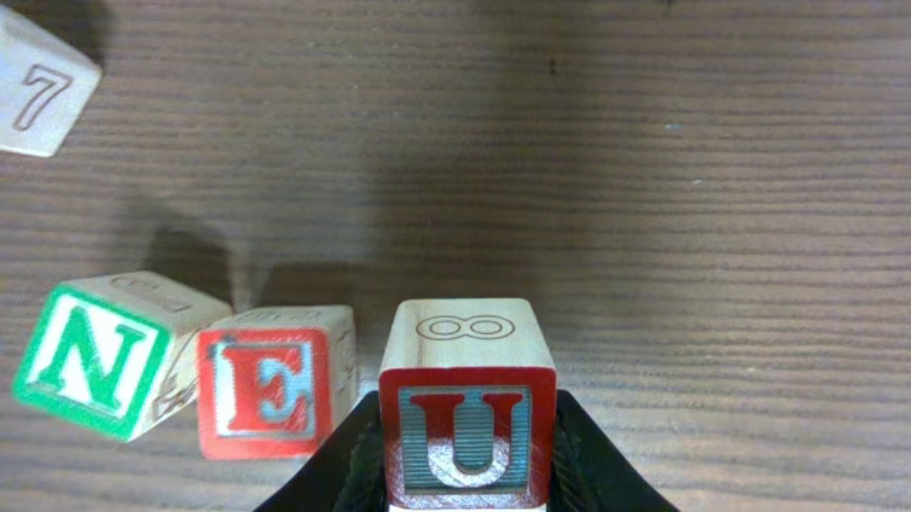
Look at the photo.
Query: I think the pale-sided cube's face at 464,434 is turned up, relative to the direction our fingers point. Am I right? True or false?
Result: True.
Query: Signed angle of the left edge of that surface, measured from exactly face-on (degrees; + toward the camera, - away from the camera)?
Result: 1
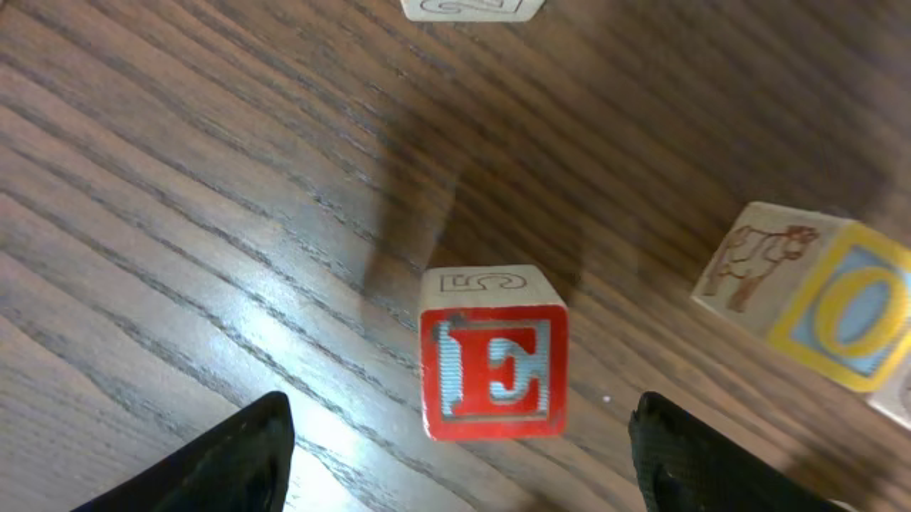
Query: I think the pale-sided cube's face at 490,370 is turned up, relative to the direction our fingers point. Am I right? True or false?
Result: True.
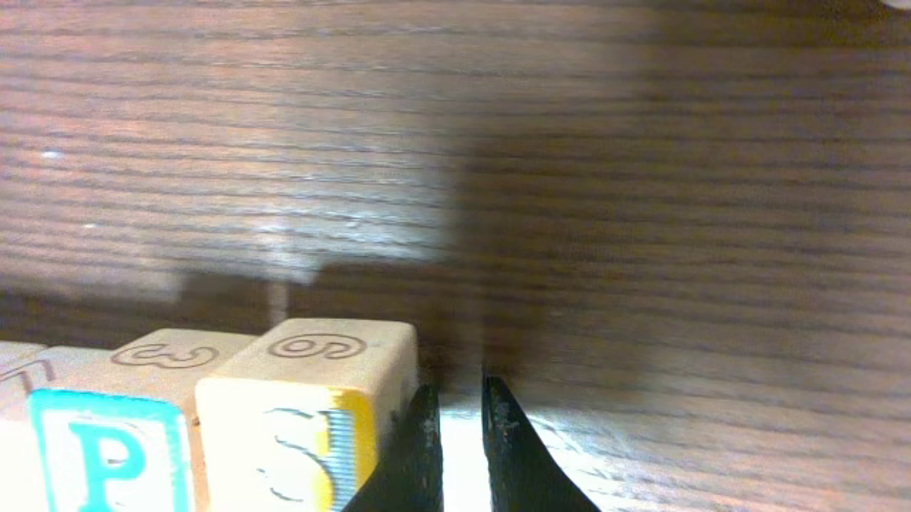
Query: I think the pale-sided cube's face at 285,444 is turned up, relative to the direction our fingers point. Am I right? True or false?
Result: True.
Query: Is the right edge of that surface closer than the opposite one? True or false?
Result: True.
